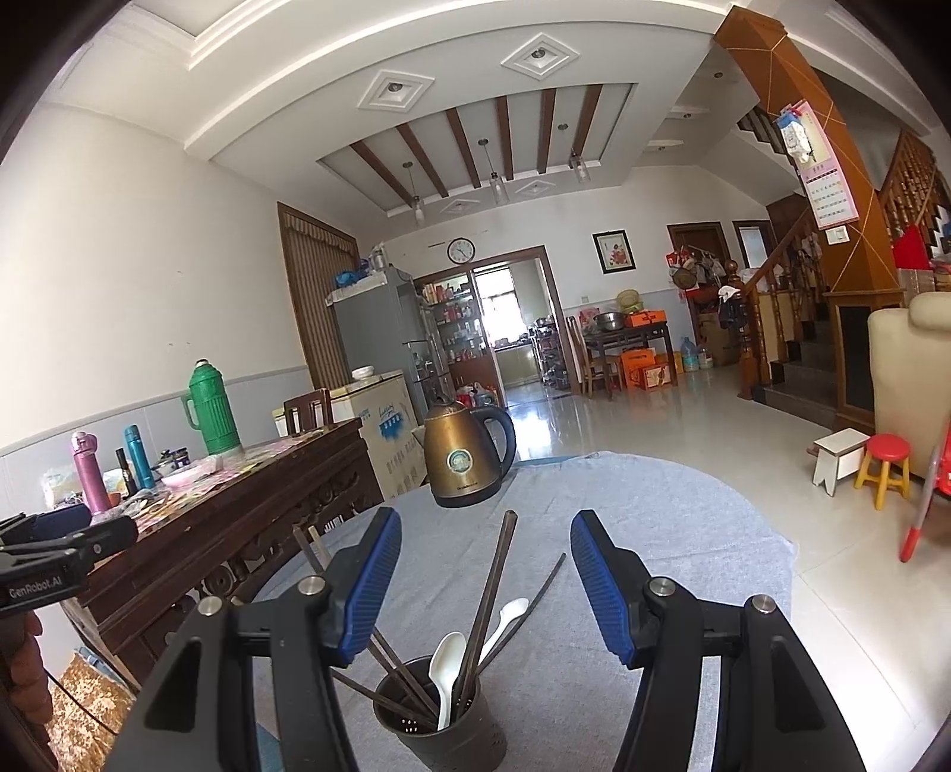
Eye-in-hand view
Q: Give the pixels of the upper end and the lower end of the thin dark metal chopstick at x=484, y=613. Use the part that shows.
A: x=512, y=510 and x=454, y=713
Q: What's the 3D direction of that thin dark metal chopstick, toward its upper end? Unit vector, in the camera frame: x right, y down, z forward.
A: [0.25, -0.93, 0.28]
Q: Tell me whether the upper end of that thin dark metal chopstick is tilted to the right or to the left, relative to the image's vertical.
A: to the right
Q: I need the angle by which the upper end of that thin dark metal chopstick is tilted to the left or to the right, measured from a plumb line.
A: to the right by 33 degrees
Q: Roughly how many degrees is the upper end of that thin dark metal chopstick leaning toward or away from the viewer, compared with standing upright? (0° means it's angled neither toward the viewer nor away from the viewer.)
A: away from the viewer by 19 degrees
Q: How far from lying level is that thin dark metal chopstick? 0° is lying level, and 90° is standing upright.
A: 53 degrees
